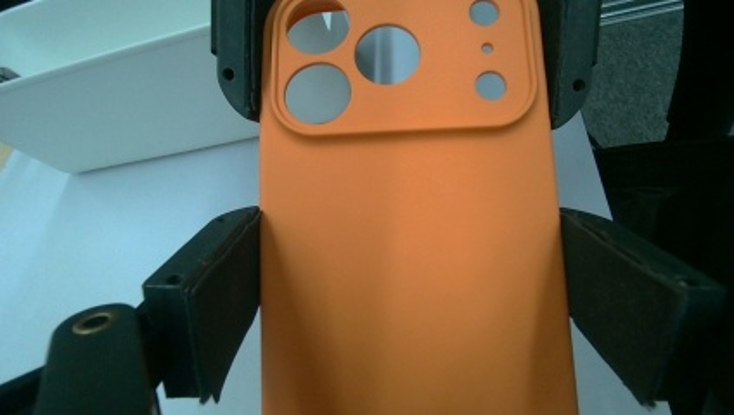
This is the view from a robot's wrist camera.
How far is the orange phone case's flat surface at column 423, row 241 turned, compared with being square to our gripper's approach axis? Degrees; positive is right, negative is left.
-5
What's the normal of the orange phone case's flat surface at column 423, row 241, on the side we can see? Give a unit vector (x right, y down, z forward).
(-0.08, -0.09, -0.99)
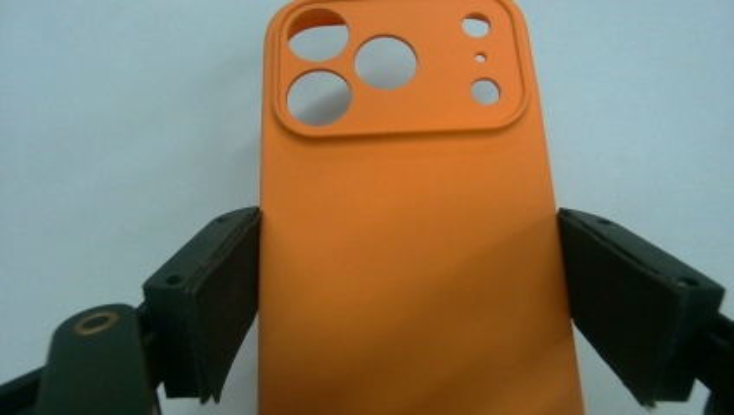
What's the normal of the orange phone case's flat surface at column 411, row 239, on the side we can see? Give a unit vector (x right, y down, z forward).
(0.00, -0.19, -0.98)
